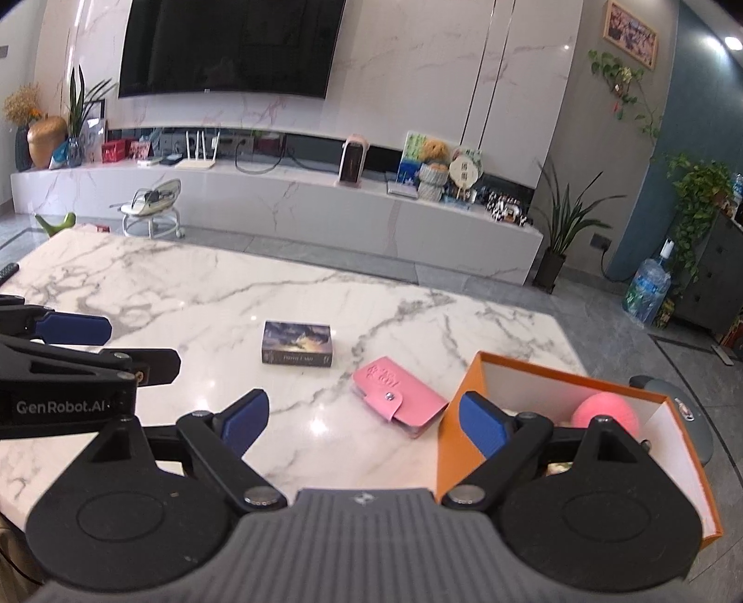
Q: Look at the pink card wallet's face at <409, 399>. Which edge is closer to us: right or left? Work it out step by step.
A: Normal (right, down, forward): [0.19, -0.84, -0.51]
Result: the left edge
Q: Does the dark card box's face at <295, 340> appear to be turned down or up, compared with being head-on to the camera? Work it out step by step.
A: Normal (right, down, forward): [0.19, -0.81, -0.55]
Result: up
